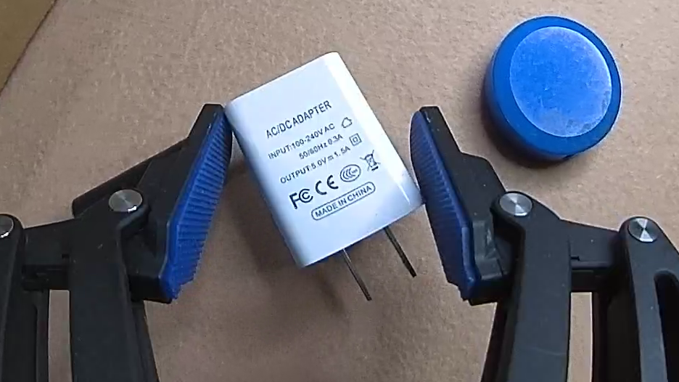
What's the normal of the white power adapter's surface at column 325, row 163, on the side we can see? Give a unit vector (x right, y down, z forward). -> x=-0.02, y=-0.12, z=-0.99
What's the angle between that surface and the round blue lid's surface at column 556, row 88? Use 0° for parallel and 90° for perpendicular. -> 3°
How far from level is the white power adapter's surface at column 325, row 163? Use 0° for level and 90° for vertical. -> 1°
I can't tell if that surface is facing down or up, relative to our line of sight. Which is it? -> Up
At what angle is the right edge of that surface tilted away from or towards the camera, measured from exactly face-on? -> 3° towards
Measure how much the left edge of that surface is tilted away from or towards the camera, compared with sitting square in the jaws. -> 4° away
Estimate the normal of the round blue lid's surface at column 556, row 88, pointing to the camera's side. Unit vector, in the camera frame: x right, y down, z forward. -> x=-0.05, y=-0.09, z=-1.00
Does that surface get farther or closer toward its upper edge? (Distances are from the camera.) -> Farther
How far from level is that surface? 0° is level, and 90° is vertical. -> 2°
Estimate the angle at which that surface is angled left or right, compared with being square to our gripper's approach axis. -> 8° left
